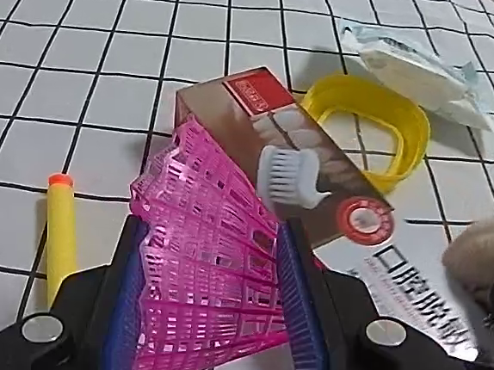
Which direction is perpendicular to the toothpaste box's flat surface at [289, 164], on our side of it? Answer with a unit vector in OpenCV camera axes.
[0.11, -0.65, -0.75]
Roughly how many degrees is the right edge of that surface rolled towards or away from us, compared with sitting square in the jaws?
away from us by 3 degrees
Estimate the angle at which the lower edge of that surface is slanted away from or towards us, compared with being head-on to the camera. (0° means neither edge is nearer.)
towards us by 44 degrees
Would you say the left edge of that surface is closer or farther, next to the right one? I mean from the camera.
closer
